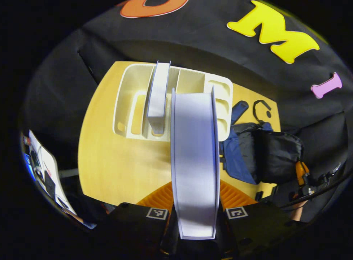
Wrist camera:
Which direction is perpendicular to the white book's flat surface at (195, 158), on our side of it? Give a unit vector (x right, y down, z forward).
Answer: x=-0.10, y=-0.21, z=-0.97
